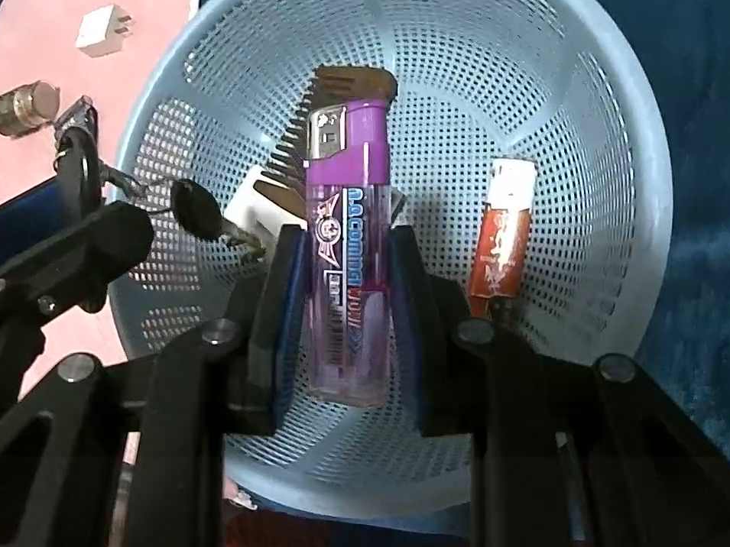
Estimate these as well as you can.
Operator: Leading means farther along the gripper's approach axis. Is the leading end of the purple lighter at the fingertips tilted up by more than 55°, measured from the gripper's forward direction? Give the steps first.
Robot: Ends: upper 349,100; lower 345,406
Axis, lower to upper (right, down, forward): [0.01, -0.99, -0.13]
Fingers: [-0.05, -0.53, 0.85]
Result: yes
